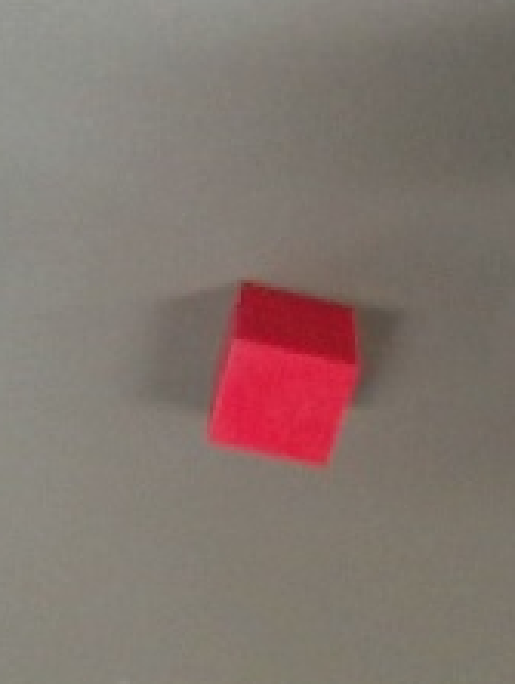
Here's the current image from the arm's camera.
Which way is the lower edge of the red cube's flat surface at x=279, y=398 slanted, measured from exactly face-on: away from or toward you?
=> Away
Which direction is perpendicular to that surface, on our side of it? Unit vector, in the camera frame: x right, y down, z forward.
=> x=-0.09, y=0.42, z=-0.90
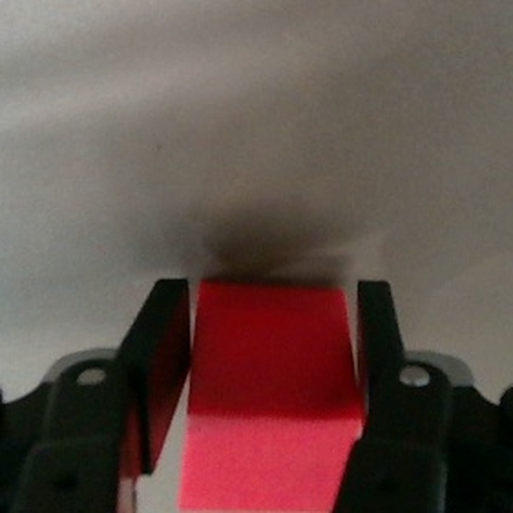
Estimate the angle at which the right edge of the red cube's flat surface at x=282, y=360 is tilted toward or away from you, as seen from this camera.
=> Away by 4 deg
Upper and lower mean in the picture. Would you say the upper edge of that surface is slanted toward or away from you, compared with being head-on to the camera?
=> Away
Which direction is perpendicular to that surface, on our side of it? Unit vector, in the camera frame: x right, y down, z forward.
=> x=0.04, y=-0.69, z=-0.72
